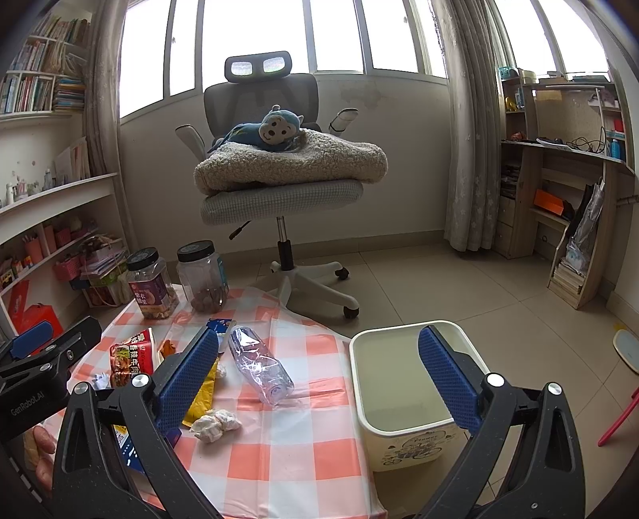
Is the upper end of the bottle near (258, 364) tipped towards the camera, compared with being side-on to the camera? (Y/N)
N
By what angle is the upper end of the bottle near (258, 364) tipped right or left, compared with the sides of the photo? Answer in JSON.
{"direction": "left", "degrees": 36}
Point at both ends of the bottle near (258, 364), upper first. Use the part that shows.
(233, 328) and (284, 398)
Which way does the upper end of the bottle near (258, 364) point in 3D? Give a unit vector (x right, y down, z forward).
(-0.60, -0.30, 0.74)
